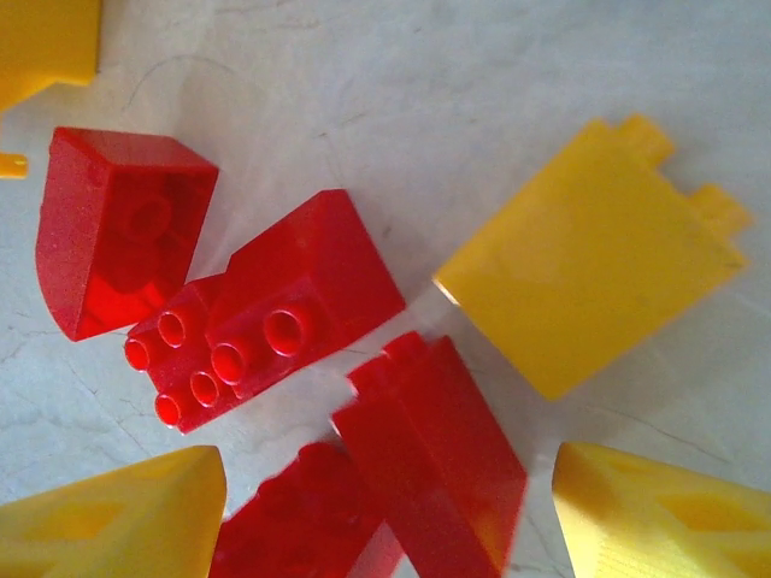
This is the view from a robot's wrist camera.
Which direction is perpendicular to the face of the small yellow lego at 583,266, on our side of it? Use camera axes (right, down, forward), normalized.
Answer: (-0.39, 0.21, -0.90)
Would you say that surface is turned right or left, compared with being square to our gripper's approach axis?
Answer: left
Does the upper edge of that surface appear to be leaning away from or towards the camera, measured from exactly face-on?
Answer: towards
